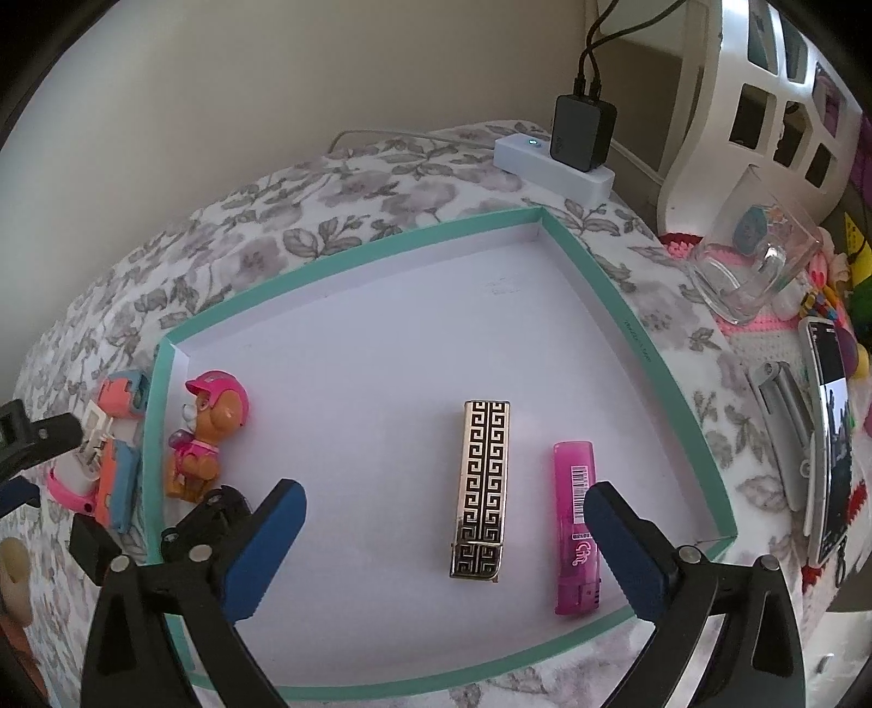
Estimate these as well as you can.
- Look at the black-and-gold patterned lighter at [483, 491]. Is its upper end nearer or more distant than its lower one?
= More distant
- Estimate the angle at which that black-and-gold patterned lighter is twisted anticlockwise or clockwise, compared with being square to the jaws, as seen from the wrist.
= Clockwise by 7°
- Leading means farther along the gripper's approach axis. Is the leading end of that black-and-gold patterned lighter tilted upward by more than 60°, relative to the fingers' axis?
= No
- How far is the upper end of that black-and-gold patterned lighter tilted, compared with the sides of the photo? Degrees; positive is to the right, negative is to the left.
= 3
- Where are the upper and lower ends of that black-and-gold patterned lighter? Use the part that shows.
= [487, 400] and [476, 580]
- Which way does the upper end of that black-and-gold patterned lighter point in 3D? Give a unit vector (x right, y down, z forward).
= x=0.10, y=-0.85, z=0.52
